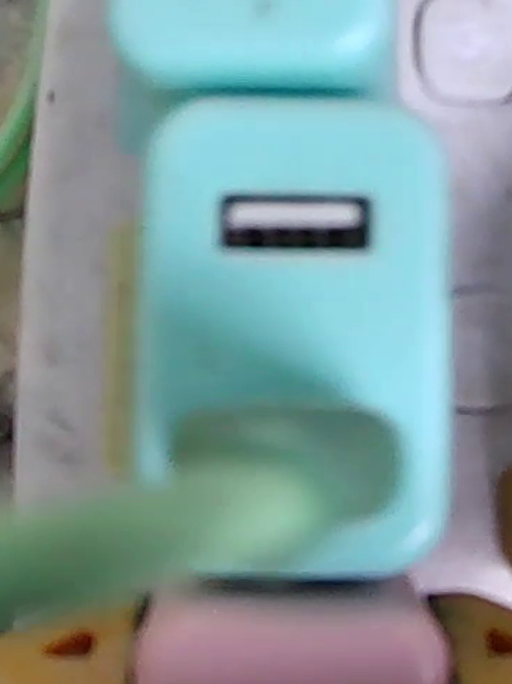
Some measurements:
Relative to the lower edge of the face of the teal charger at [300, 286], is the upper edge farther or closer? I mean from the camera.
farther
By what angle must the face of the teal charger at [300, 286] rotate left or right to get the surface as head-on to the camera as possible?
0°
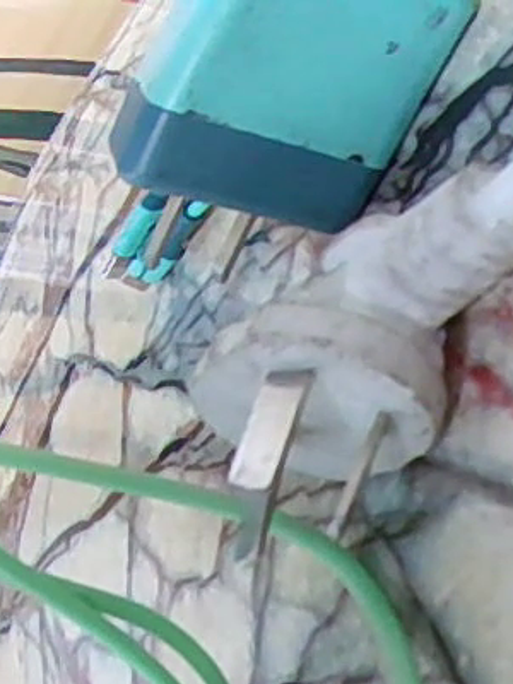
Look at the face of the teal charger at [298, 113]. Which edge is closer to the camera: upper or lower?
the upper edge
